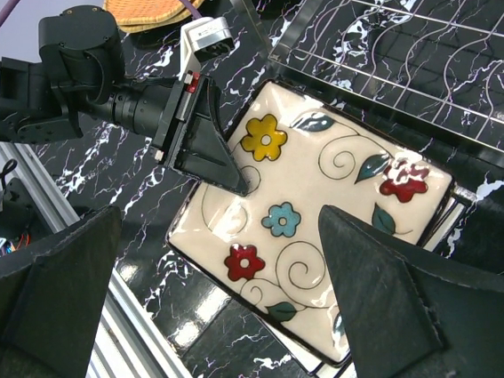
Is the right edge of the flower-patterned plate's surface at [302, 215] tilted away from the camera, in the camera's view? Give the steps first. Normal (right, down, forward): [-0.33, -0.18, -0.93]
Result: No
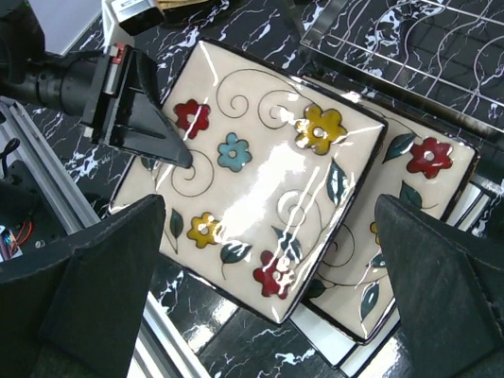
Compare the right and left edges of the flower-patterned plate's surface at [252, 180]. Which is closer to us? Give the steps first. Normal (right, down, forward): [-0.29, -0.02, -0.96]
Result: The right edge
